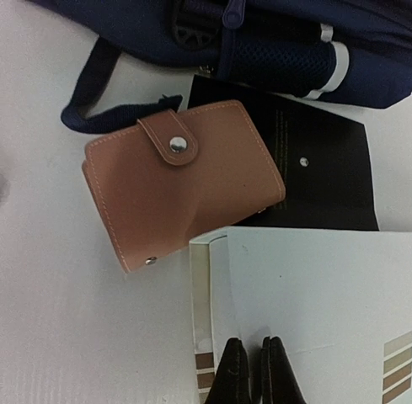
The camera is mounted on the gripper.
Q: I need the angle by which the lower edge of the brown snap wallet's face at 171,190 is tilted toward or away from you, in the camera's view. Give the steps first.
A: Normal (right, down, forward): x=0.17, y=-0.24, z=-0.96
Result: 16° toward
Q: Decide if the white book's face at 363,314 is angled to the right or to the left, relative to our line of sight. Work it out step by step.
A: Normal (right, down, forward): x=0.31, y=-0.26, z=-0.91
Result: right
